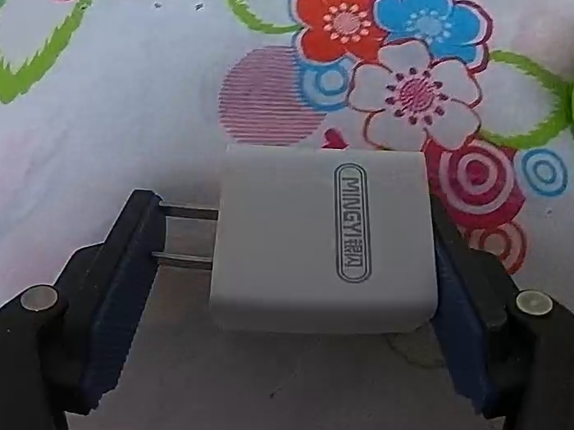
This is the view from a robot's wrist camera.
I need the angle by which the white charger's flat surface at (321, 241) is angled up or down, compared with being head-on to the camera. 19 degrees up.
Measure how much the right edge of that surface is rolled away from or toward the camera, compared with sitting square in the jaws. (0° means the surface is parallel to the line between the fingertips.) 0 degrees.
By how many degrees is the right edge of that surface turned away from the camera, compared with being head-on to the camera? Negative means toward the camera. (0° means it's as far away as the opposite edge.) 5
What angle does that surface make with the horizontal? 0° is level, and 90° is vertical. 8 degrees.
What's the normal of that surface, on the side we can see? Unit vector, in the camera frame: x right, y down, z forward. (0.03, -0.37, -0.93)
